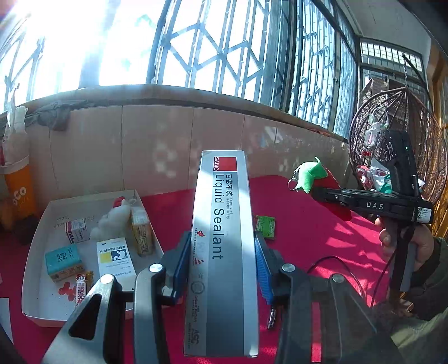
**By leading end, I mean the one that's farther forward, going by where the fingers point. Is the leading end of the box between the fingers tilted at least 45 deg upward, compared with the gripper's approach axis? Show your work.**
Ends: upper [220, 150]; lower [223, 357]
Axis, lower to upper (right, down, forward): (-0.02, -0.70, 0.71)
Fingers: (-0.02, -0.22, 0.97)
Result: No.

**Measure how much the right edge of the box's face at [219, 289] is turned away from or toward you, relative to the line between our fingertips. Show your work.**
Normal (right, down, forward): (-0.01, -0.75, -0.67)
Line between the fingertips: (1.00, 0.01, 0.03)
Result: Toward by 2 deg.

